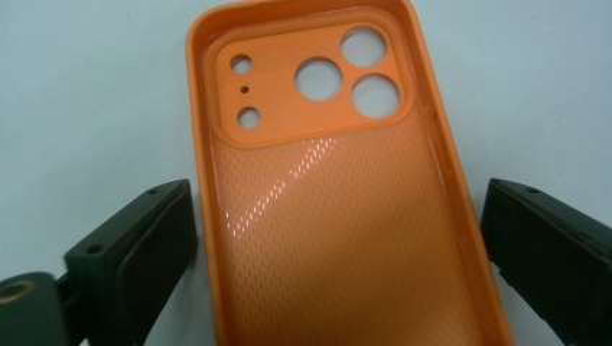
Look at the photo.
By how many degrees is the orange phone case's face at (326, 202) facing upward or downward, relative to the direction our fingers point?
30 degrees upward
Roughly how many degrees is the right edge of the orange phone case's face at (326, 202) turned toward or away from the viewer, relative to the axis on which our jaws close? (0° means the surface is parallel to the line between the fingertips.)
1 degree away from the viewer
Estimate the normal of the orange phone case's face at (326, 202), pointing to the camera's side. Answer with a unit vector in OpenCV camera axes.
[0.01, -0.22, -0.98]
